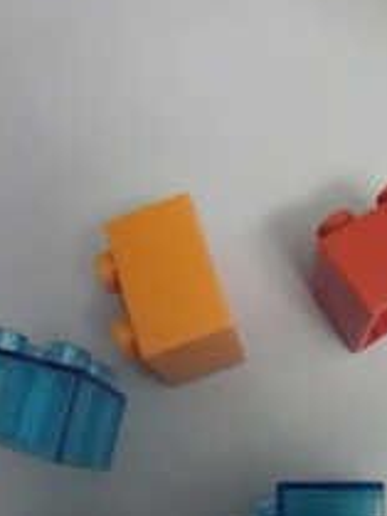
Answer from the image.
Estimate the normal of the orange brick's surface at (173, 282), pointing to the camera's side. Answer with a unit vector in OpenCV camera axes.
x=-0.18, y=-0.39, z=-0.90
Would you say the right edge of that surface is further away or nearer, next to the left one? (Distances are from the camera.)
nearer
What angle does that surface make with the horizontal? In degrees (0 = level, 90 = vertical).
1 degree
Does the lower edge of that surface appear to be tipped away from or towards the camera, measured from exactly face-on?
towards
